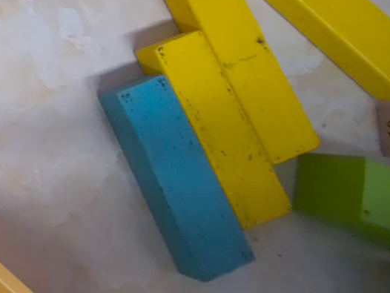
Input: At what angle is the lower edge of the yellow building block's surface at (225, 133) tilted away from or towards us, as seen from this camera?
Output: towards by 4 degrees
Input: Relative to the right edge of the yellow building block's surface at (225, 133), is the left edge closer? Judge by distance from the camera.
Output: yep
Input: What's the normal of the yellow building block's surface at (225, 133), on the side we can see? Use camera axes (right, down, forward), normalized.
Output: [0.67, -0.03, -0.74]
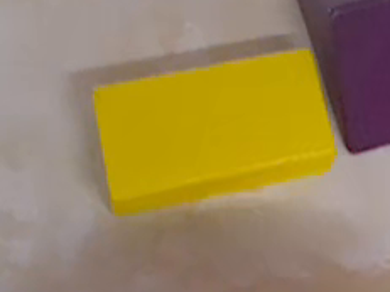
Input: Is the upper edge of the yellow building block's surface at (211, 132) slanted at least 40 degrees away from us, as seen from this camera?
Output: nope
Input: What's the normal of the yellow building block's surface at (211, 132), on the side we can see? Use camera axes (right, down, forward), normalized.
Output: [0.02, -0.30, -0.96]
